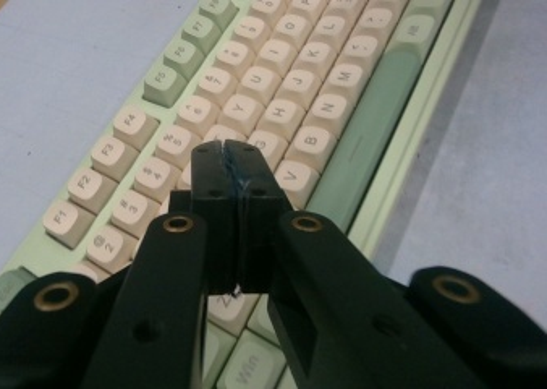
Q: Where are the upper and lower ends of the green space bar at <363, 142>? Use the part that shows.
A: <408, 51> and <324, 222>
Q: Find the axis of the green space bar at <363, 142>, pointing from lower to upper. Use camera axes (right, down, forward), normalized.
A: (0.44, -0.82, 0.35)
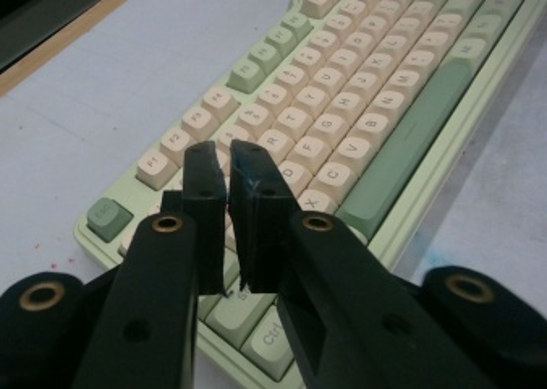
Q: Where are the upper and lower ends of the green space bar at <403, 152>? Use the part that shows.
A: <464, 61> and <351, 228>
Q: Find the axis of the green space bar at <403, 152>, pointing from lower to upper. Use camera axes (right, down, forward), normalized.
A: (0.56, -0.71, 0.42)
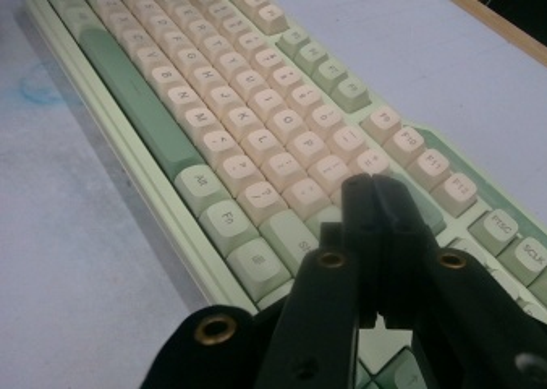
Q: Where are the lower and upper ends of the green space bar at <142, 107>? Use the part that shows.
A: <186, 172> and <88, 29>
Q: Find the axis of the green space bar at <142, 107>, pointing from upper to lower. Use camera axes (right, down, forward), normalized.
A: (0.55, 0.70, -0.46)
